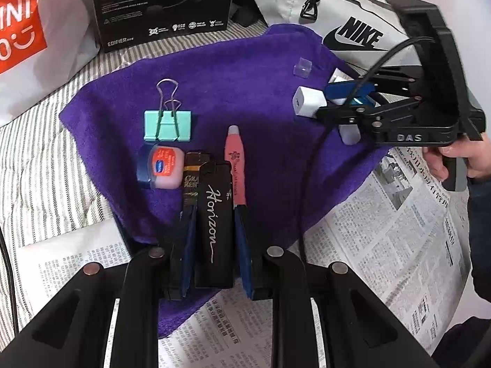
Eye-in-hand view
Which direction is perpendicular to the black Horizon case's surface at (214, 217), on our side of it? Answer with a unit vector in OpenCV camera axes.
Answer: x=0.06, y=-0.38, z=-0.92
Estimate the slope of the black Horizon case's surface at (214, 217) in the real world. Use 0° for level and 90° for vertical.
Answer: 9 deg.
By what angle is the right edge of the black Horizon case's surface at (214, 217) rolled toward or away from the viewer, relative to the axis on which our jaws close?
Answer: 5 deg toward.
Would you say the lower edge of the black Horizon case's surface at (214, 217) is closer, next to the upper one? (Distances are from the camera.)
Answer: Yes.
